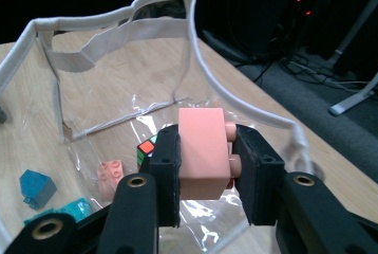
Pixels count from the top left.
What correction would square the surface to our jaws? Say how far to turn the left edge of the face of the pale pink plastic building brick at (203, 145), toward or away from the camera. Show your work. Normal (right, down, forward): [0.03, -0.55, -0.83]
Line between the fingertips: [1.00, 0.01, 0.02]
Result: Turn it away from the camera by 1°.
